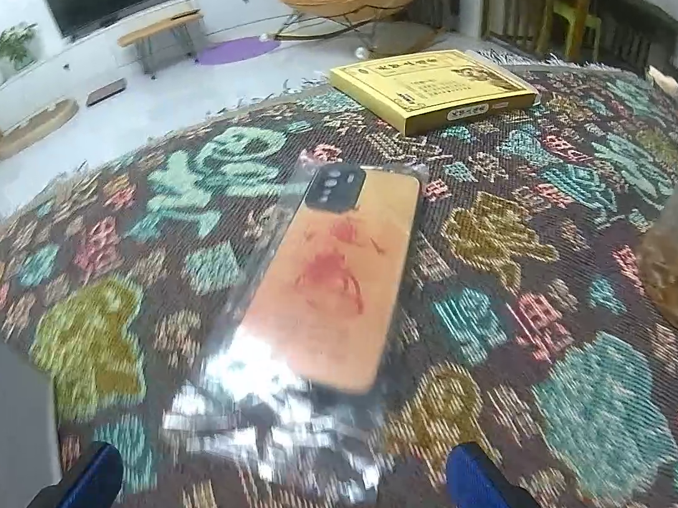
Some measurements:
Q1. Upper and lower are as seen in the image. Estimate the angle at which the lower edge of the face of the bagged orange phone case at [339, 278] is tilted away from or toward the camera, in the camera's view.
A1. 38° toward the camera

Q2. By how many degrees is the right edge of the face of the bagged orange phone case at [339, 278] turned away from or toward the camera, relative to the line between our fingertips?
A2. 9° toward the camera

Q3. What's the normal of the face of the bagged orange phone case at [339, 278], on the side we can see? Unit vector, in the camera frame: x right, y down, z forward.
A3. (-0.02, -0.66, -0.75)

